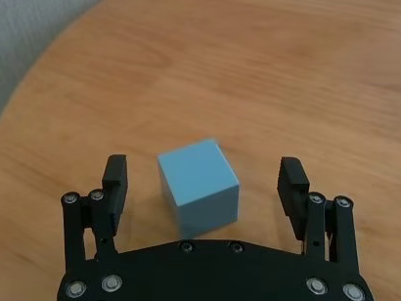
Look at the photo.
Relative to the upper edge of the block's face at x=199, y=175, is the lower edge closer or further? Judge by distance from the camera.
Closer

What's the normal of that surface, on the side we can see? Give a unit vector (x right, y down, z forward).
x=-0.02, y=-0.63, z=-0.78

